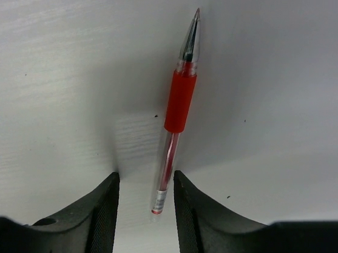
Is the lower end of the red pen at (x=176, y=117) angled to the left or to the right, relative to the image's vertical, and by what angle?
11 deg to the left

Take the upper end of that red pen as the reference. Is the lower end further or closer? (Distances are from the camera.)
further

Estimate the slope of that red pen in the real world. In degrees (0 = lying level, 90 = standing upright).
2 deg

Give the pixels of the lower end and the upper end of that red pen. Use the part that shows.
(x=156, y=214) and (x=198, y=8)

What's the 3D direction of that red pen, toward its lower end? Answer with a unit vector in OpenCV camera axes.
x=-0.14, y=0.80, z=0.59

